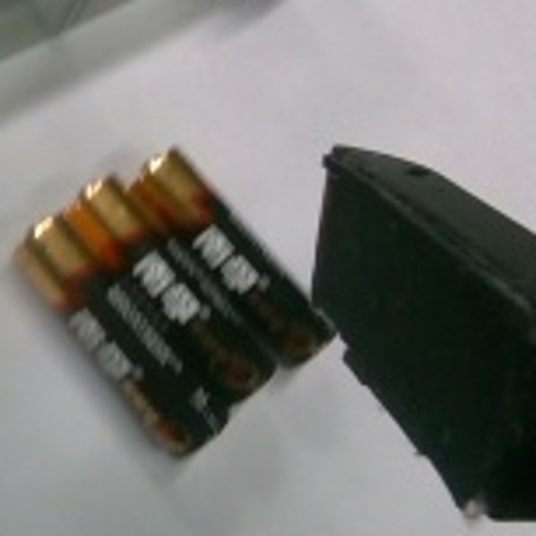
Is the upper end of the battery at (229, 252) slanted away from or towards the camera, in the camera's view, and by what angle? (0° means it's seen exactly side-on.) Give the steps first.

Ends: upper (150, 161); lower (315, 352)
Axis, lower to upper (right, down, forward): (-0.63, -0.77, -0.12)
Result: 5 degrees towards

